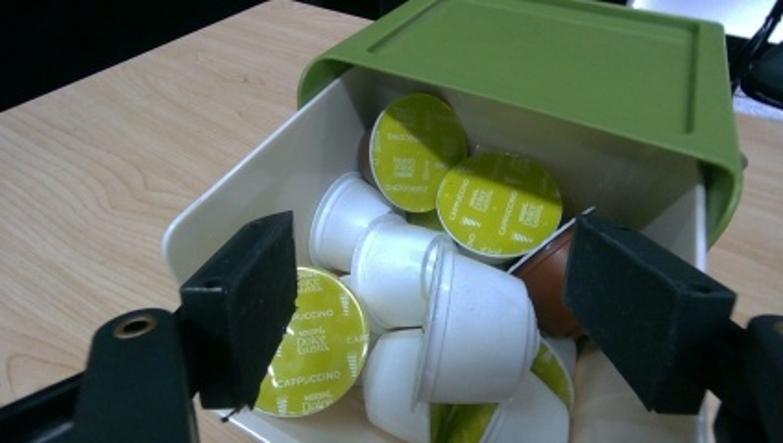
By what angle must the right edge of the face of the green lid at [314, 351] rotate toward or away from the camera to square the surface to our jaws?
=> turn it toward the camera by 6°
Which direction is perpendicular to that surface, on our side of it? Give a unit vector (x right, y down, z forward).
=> [0.11, -0.35, -0.93]
